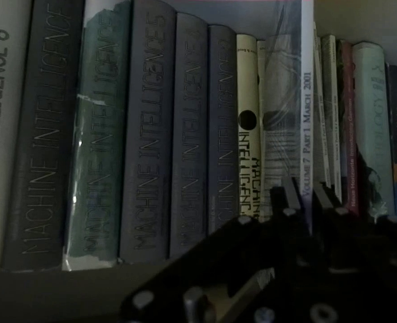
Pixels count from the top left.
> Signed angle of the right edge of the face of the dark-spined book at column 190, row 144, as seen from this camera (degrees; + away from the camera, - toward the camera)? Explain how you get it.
Normal (right, down, forward): x=0.43, y=-0.09, z=-0.90
Result: 24
